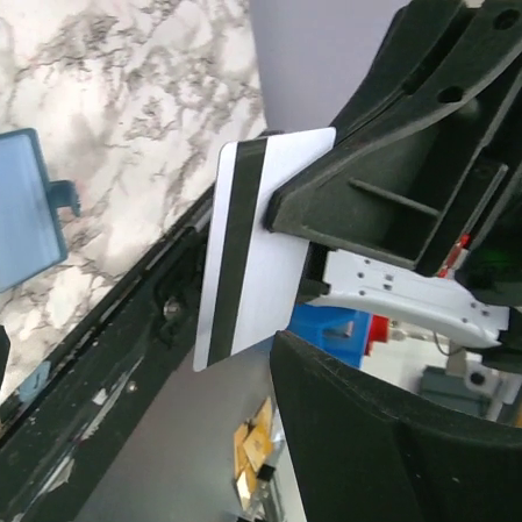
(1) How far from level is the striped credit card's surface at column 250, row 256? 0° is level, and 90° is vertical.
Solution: 28°
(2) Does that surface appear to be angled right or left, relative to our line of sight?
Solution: right
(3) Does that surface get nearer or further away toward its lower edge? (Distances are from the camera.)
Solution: further away
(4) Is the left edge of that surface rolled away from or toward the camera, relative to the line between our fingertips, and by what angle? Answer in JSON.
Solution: {"direction": "toward", "degrees": 32}
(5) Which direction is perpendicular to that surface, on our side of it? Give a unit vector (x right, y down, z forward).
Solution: [0.69, 0.43, -0.59]
